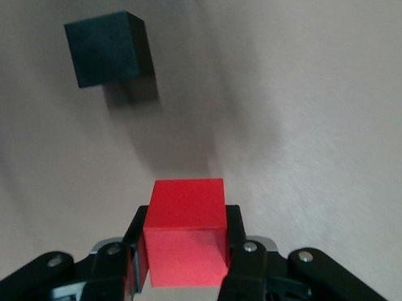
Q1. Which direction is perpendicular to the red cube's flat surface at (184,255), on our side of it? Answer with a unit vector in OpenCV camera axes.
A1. (-0.02, 0.42, -0.91)

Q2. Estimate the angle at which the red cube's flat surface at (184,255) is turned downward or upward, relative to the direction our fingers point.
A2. 10° downward

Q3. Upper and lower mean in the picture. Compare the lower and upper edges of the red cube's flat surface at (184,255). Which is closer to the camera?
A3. the upper edge

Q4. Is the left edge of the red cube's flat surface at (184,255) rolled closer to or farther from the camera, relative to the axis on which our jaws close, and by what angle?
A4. 0°

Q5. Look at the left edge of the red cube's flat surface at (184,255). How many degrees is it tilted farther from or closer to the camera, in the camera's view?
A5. 5° farther from the camera

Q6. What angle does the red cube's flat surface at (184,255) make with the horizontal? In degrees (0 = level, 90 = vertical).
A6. 11°

